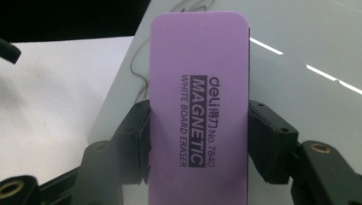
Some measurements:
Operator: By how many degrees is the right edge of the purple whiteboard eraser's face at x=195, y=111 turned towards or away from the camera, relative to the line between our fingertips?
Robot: 8 deg towards
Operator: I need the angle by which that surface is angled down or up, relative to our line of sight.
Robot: 3 deg down
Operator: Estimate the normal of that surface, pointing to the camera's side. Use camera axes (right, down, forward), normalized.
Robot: x=-0.12, y=0.00, z=-0.99
